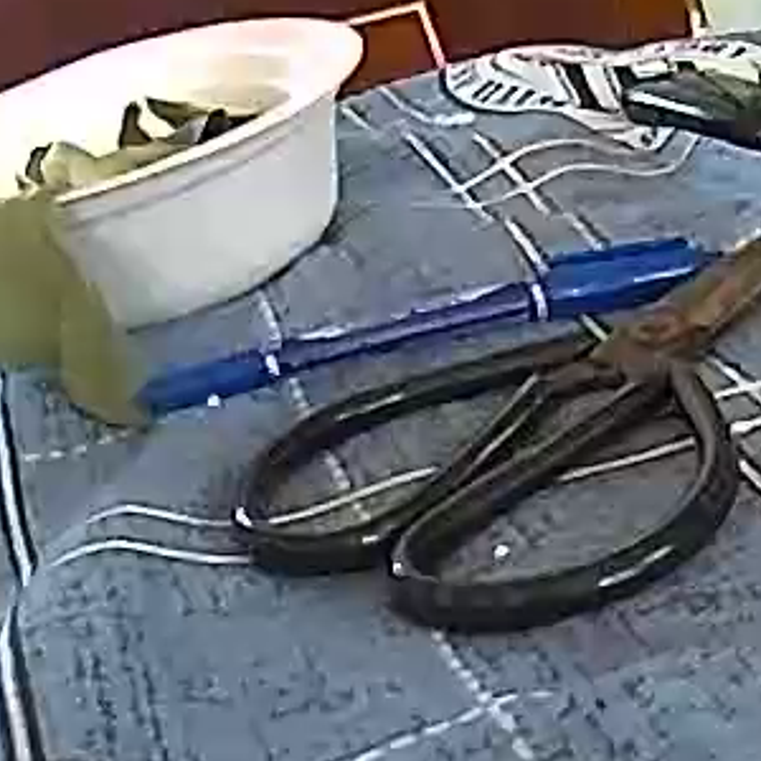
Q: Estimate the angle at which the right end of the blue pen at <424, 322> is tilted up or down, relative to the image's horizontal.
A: up by 14°
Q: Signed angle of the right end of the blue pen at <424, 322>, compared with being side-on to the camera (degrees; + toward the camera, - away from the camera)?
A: -9
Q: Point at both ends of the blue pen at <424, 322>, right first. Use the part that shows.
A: <709, 261> and <141, 404>
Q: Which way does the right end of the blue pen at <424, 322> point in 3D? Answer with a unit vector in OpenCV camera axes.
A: x=0.95, y=-0.30, z=0.11
